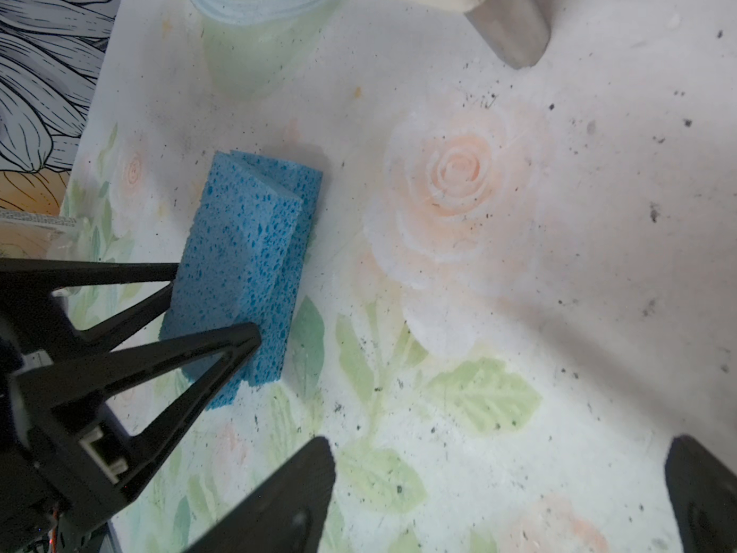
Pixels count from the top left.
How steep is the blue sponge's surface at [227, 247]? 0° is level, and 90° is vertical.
0 degrees.

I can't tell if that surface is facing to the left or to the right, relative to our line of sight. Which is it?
To the left.

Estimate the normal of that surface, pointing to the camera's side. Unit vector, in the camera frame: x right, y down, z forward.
(-0.74, -0.05, -0.67)

